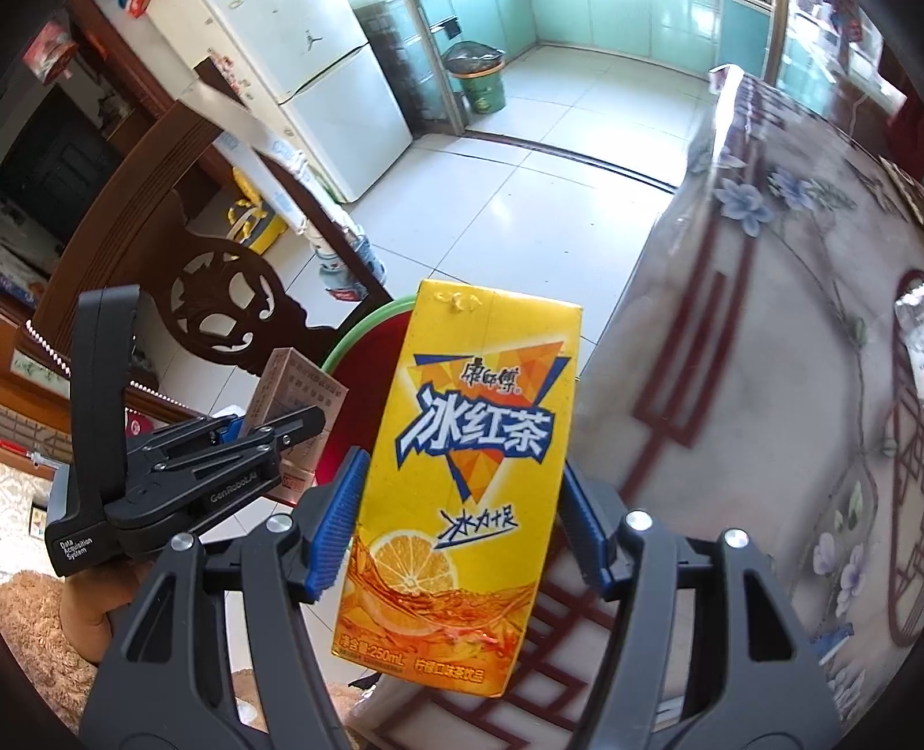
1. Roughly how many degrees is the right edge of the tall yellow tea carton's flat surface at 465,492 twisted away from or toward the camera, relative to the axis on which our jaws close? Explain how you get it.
Normal (right, down, forward): [-0.05, -0.29, -0.95]
Line between the fingertips: [1.00, 0.00, 0.01]
Result: Toward by 3°
